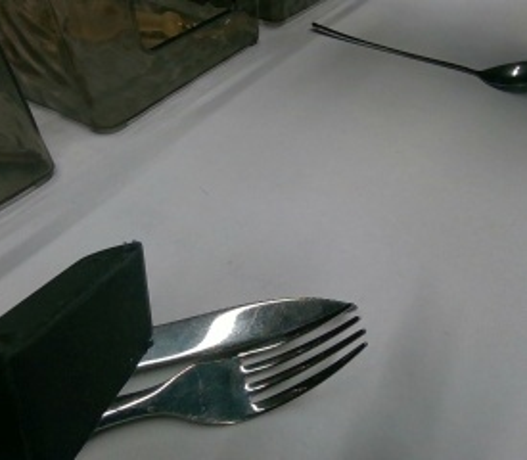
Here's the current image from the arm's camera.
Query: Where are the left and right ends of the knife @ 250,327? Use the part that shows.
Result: 136,354 and 354,302
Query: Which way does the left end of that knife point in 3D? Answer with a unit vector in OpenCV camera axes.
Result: x=-0.97, y=0.17, z=-0.14
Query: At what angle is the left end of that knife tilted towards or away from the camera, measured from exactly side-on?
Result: towards by 4°
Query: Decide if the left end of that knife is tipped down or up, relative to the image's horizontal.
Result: down
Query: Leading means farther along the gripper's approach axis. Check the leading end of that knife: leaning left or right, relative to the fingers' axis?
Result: right
